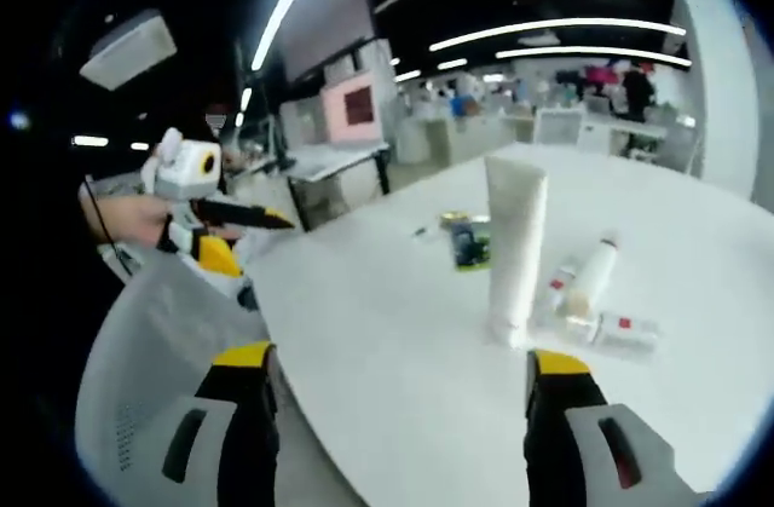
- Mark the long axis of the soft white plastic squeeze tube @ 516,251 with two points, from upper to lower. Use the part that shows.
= 517,155 and 505,345
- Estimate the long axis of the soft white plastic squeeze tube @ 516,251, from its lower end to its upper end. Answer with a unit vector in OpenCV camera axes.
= [-0.19, -0.85, -0.49]
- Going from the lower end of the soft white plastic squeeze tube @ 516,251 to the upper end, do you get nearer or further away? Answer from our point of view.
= nearer
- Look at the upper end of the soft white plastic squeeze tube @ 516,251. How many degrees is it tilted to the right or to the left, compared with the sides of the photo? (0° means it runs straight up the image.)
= 4 deg right
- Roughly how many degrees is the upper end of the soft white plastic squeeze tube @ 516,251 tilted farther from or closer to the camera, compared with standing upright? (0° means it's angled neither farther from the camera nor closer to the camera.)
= 2 deg farther
